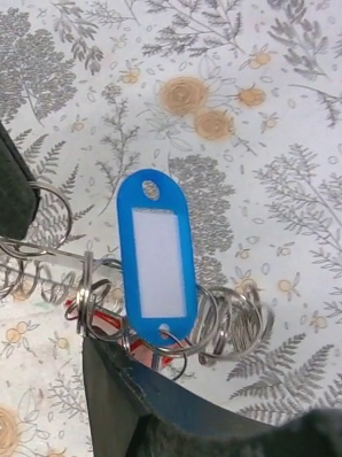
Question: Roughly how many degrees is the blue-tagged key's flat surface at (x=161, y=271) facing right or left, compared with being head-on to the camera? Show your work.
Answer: Normal (right, down, forward): x=0.32, y=-0.26, z=-0.91
Result: 18 degrees right.

